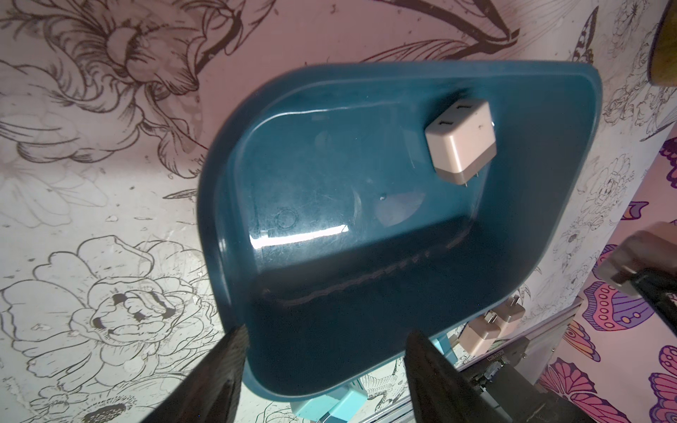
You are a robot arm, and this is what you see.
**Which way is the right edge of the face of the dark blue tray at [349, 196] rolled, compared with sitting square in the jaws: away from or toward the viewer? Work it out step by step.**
Normal (right, down, forward): (0.43, 0.38, -0.82)
Line between the fingertips: (1.00, 0.00, 0.04)
Result: Away.

